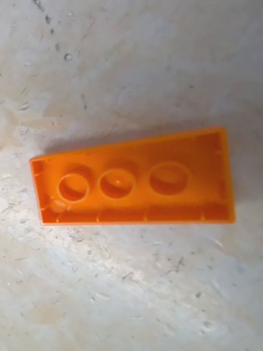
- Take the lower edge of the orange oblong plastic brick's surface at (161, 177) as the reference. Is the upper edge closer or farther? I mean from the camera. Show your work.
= Normal (right, down, forward): (-0.11, 0.22, -0.97)
Result: closer
